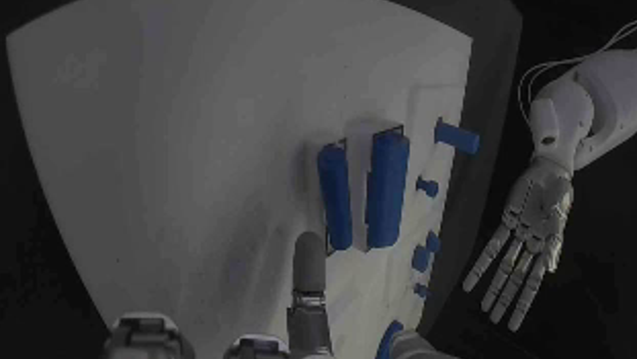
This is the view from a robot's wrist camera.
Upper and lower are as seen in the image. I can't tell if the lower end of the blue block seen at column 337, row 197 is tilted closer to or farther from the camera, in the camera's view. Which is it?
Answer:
Farther from the camera.
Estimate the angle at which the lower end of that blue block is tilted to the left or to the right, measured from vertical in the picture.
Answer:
6 deg to the right.
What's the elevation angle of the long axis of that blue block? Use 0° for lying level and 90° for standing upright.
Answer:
5 deg.
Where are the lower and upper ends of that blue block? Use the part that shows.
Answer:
column 342, row 249 and column 332, row 144
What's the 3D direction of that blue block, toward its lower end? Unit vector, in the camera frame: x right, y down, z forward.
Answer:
[0.14, 0.81, 0.56]
